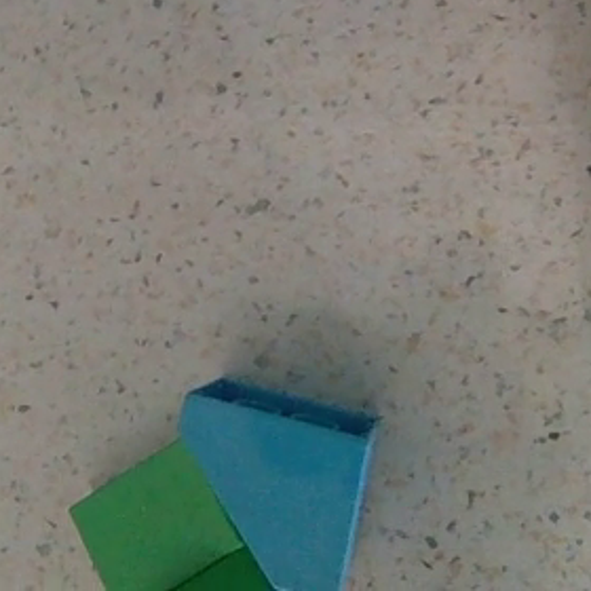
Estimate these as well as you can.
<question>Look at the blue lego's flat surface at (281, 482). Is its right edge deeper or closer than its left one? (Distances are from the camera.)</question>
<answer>closer</answer>
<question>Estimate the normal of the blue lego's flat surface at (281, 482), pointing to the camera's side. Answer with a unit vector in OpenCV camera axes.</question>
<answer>(-0.18, 0.00, -0.98)</answer>
